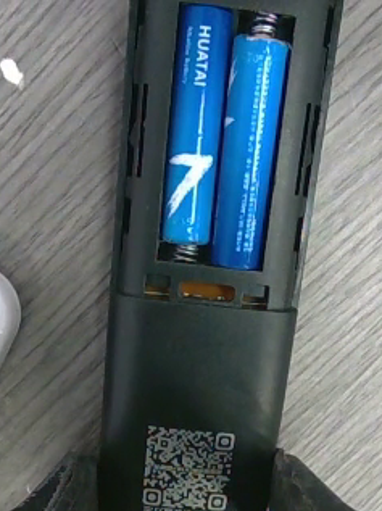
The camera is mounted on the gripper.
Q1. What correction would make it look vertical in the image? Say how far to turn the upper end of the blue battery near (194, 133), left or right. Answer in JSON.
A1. {"turn": "left", "degrees": 7}

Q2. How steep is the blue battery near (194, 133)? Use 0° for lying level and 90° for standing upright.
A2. 3°

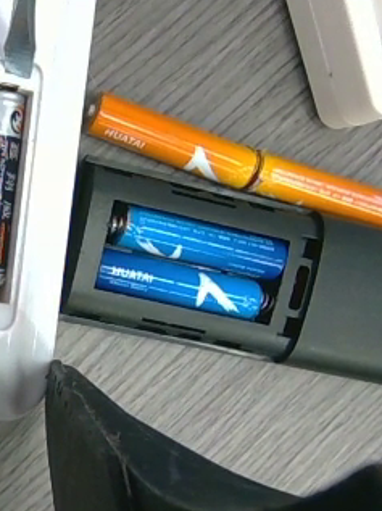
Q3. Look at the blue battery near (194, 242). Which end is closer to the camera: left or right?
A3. Left

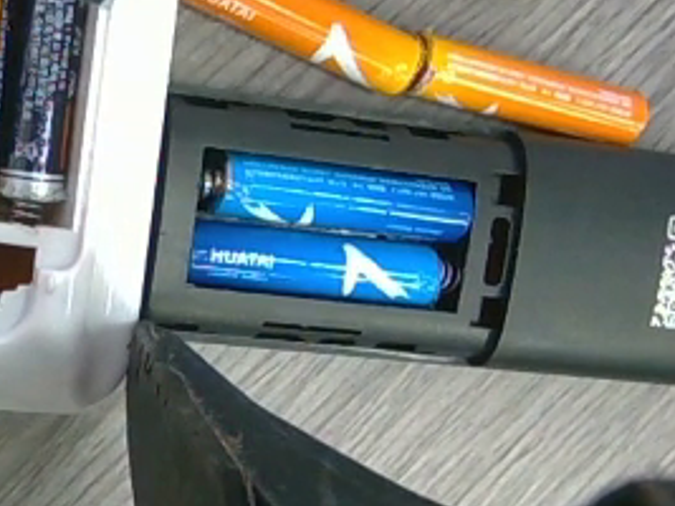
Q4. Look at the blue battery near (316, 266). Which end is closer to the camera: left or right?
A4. Left

